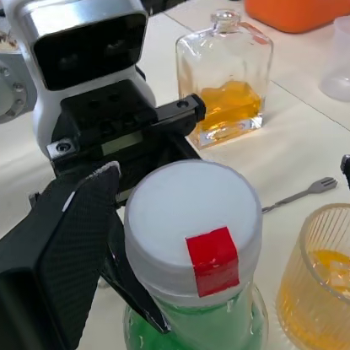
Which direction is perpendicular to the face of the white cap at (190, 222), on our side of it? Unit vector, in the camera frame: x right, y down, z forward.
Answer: x=-0.10, y=-0.70, z=-0.71
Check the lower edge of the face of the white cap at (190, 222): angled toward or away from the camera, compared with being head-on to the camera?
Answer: toward the camera
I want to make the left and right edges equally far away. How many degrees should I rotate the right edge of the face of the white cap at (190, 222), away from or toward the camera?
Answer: turn it away from the camera by 5 degrees
